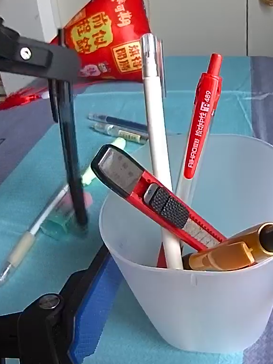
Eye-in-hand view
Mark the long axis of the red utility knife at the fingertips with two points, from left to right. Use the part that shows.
(96, 153) and (219, 248)
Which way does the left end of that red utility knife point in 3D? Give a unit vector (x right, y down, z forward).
(-0.71, -0.56, -0.42)
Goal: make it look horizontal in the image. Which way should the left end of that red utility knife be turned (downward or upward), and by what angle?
Turn it downward by 37°.
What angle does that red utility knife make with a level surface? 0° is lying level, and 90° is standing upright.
55°.
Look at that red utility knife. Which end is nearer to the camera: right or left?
The left end.
